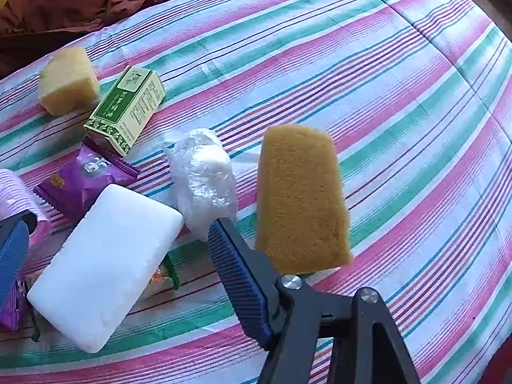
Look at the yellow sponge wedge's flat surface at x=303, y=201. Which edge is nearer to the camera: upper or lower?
The lower edge
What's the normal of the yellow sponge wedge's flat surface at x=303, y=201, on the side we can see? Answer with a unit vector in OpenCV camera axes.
[0.03, -0.20, -0.98]
